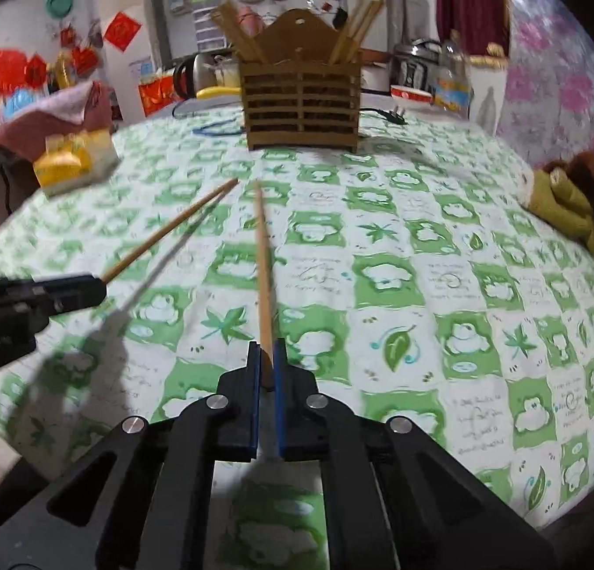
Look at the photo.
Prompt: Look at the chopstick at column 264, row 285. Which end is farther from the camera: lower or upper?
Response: The upper end.

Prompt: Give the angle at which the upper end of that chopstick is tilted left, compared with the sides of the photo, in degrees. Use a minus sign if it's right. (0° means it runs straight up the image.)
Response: 3

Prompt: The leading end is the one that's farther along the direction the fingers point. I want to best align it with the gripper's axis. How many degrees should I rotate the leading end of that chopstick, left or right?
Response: Turn it 3 deg right.

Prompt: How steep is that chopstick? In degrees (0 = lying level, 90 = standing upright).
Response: 2 deg.

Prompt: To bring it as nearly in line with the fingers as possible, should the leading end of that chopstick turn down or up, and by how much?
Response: Turn it 31 deg down.

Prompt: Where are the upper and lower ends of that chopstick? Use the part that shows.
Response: column 259, row 180 and column 269, row 389

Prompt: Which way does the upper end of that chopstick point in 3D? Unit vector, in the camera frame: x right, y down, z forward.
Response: (-0.12, -0.73, 0.68)

